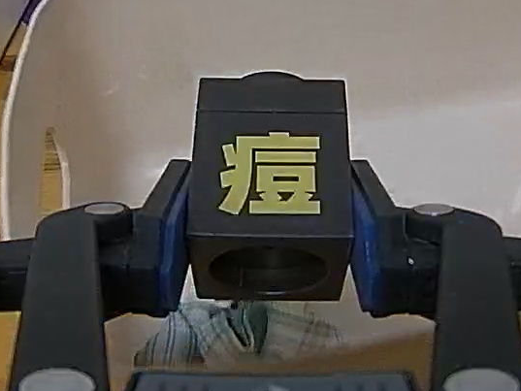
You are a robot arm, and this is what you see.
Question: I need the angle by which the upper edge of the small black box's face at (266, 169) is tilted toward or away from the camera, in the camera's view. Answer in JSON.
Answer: {"direction": "away", "degrees": 34}

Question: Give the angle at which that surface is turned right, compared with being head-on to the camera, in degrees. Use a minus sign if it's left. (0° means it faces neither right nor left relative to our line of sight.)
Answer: 0

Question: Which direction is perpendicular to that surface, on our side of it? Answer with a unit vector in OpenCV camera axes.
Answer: [-0.01, -0.53, -0.85]

